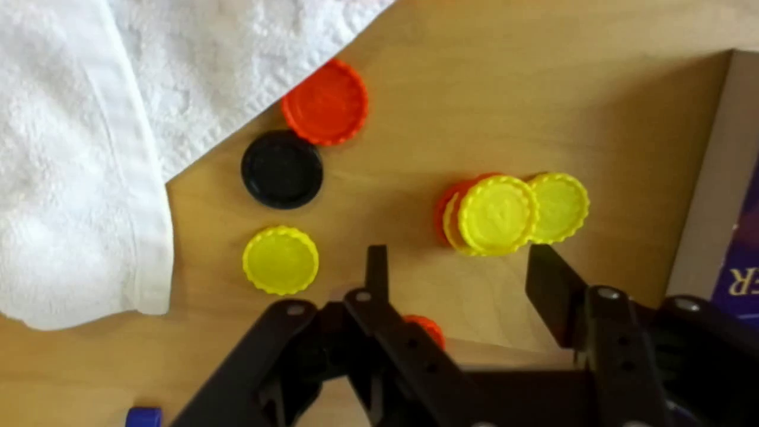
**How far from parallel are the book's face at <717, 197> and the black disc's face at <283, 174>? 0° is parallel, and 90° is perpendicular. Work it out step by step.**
Normal (right, down, forward): [-1.00, 0.02, 0.06]
Other normal: [0.01, 0.40, -0.92]
Result: 87 degrees

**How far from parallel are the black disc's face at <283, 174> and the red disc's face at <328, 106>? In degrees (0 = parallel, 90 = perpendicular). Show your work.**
Normal (right, down, forward): [0.01, 0.40, -0.92]
Other normal: [0.04, 0.39, -0.92]
Result: 2 degrees

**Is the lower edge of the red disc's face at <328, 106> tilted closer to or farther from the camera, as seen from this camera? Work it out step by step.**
Normal (right, down, forward): [0.04, 0.39, -0.92]
Result: farther from the camera

